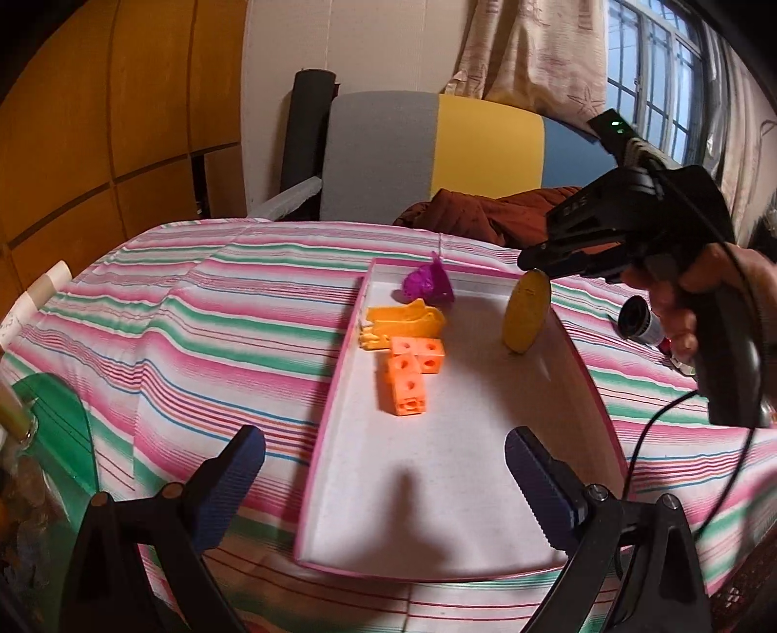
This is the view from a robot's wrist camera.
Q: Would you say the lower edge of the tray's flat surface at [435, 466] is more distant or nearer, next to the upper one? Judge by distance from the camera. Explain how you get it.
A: Normal (right, down, forward): [0.04, -0.81, -0.58]
Result: Nearer
